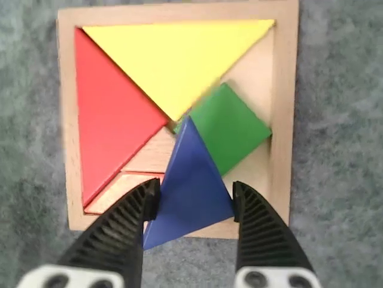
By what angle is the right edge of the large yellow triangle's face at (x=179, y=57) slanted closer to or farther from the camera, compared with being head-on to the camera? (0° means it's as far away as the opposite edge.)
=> 12 degrees closer
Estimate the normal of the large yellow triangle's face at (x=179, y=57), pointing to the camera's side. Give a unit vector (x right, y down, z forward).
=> (-0.17, 0.11, -0.98)
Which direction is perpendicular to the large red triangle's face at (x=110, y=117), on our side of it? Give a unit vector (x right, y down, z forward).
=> (-0.20, 0.10, -0.98)
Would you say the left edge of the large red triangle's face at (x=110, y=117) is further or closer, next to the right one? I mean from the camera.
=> further
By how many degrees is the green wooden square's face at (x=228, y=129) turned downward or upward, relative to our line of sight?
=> 4 degrees down
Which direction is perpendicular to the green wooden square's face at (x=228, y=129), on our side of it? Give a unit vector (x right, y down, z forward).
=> (-0.12, 0.12, -0.98)
